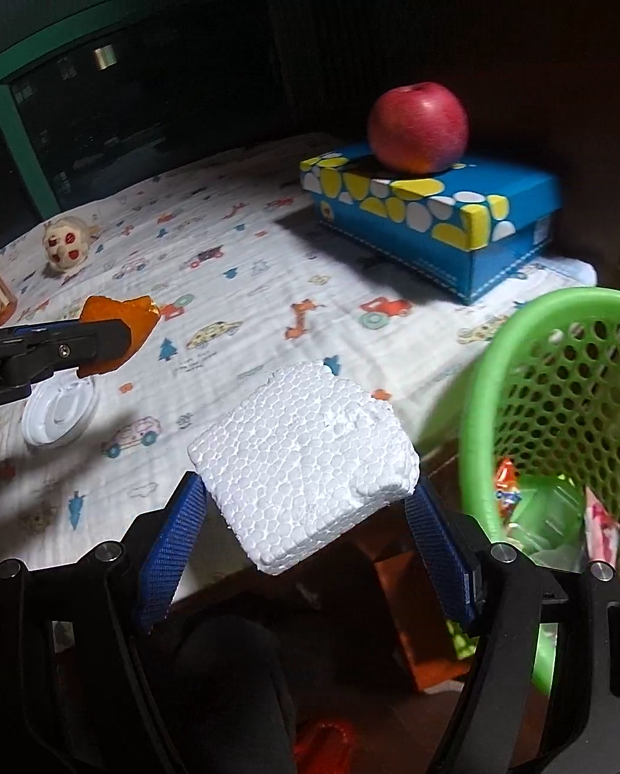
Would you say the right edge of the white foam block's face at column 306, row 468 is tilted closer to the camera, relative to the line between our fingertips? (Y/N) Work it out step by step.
Normal (right, down, forward): [-0.23, -0.64, -0.73]
Line between the fingertips: [1.00, 0.00, 0.02]
Result: Y
